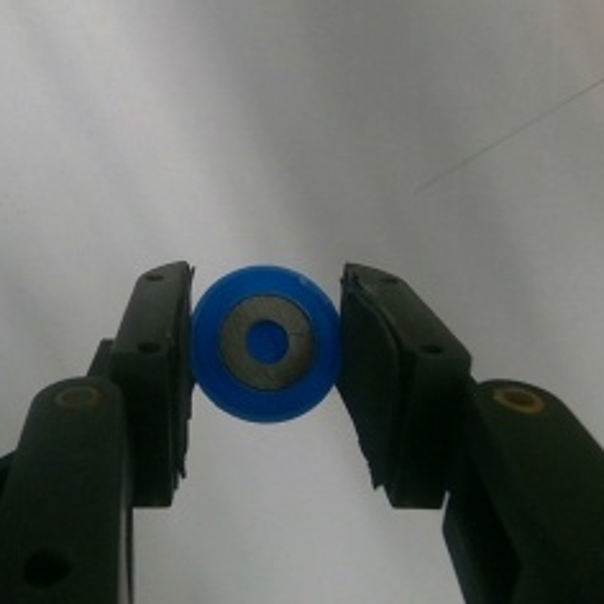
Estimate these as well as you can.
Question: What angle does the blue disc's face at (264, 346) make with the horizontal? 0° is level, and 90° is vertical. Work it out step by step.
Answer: Normal (right, down, forward): x=0.15, y=0.01, z=-0.99
Up: x=0.16, y=0.17, z=-0.97
Result: 9°.

